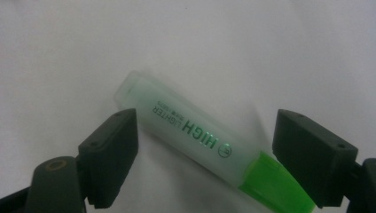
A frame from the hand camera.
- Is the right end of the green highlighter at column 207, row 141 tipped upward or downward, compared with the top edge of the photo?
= Downward
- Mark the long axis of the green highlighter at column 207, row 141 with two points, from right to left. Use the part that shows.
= column 310, row 212 and column 122, row 82
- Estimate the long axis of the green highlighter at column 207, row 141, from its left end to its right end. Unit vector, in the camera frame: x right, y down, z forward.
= [0.82, 0.57, -0.02]
